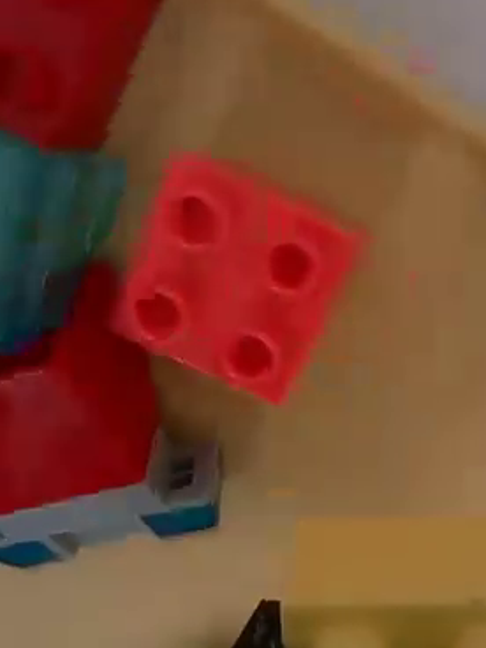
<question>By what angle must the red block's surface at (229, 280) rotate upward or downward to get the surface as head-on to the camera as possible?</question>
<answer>turn it 8 degrees upward</answer>
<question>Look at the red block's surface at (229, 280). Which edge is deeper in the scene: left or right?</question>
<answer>the left edge</answer>
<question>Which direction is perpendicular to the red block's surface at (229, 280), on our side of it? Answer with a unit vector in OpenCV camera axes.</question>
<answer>[-0.18, 0.19, -0.96]</answer>
